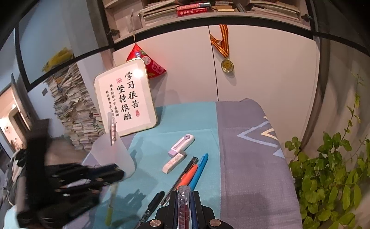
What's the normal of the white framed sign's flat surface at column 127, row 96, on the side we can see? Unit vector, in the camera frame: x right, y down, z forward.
(0.03, 0.04, -1.00)
